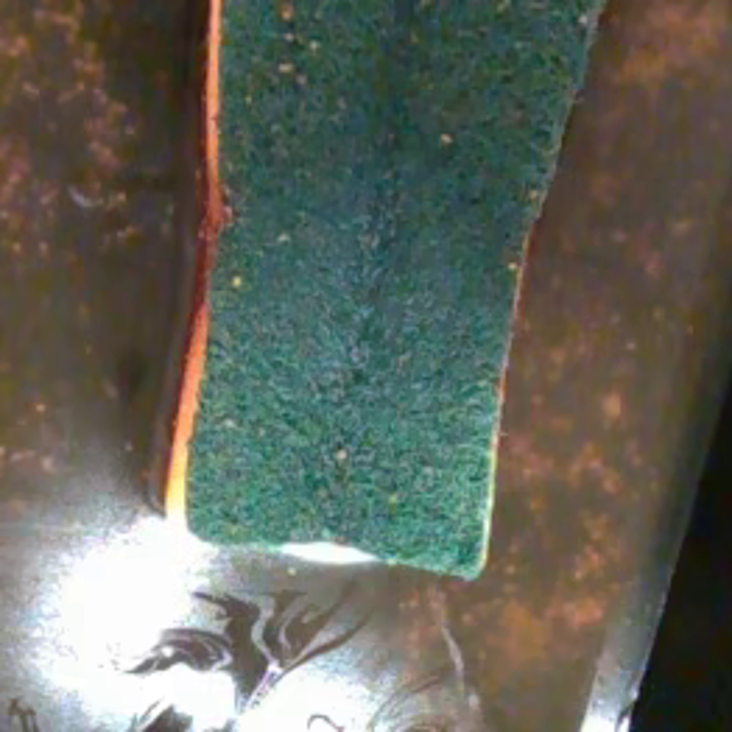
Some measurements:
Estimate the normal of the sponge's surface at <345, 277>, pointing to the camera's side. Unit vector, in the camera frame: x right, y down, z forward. [0.12, 0.16, -0.98]
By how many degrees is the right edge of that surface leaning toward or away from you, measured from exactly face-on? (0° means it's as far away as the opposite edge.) Away by 6°.
